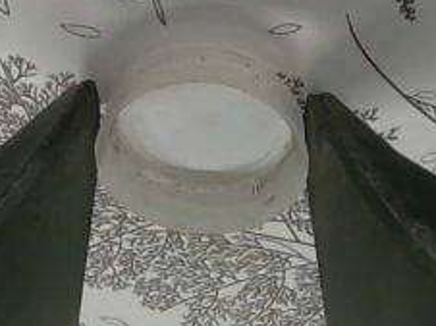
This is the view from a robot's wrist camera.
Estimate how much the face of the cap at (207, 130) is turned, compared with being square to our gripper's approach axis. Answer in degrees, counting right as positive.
-3
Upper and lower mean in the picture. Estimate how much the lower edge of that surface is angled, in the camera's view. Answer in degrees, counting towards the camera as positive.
-46
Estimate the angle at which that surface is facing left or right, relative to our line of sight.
5 degrees left
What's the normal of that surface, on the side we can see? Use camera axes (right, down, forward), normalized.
x=-0.06, y=0.75, z=-0.66
